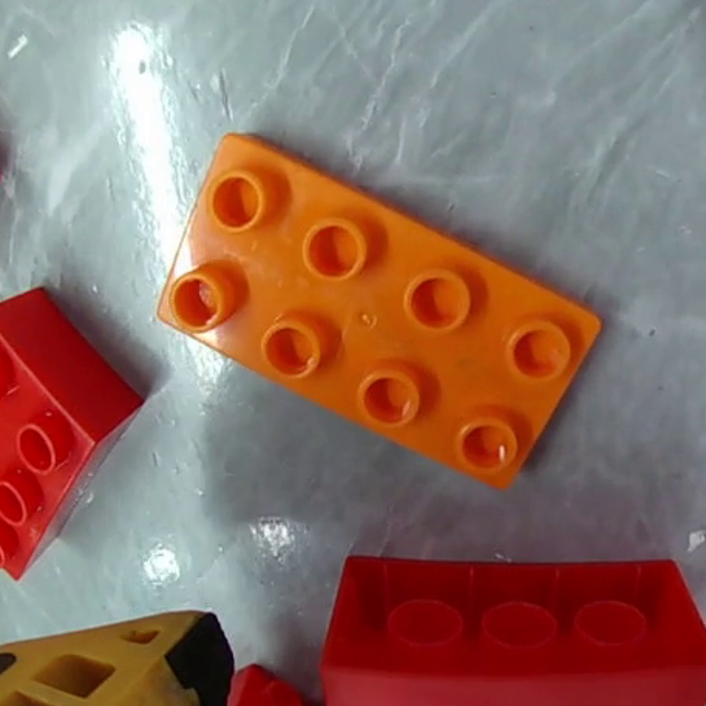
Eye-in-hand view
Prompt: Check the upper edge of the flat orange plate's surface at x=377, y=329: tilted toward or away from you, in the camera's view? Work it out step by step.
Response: Normal (right, down, forward): x=-0.15, y=0.25, z=-0.96
Result: Toward.

